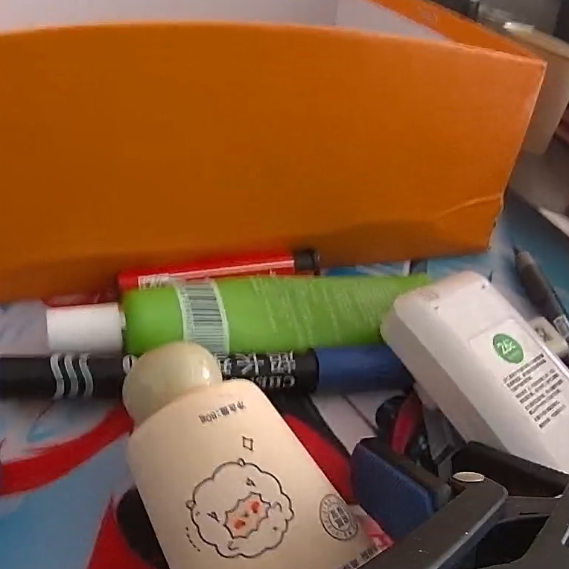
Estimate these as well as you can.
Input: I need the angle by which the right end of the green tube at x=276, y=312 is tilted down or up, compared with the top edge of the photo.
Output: Up by 3 degrees.
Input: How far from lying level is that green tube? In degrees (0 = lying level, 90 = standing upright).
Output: 2 degrees.
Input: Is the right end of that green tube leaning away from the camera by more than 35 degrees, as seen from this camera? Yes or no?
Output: No.
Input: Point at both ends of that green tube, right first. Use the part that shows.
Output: x=430, y=303 and x=121, y=321
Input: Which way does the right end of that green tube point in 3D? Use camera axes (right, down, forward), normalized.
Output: [0.93, -0.04, 0.36]
